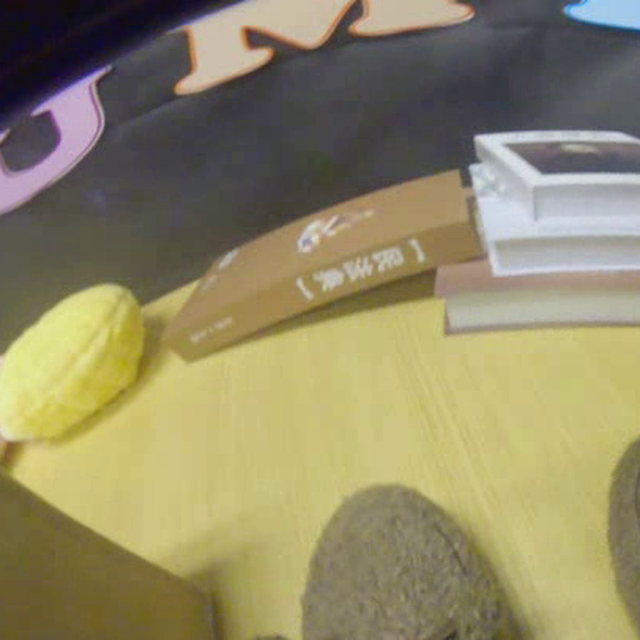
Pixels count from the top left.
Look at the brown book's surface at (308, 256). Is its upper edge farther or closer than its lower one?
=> Farther.
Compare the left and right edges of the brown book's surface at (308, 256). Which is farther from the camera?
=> The left edge.
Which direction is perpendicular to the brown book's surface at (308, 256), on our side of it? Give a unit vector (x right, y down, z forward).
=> [-0.48, -0.74, -0.47]
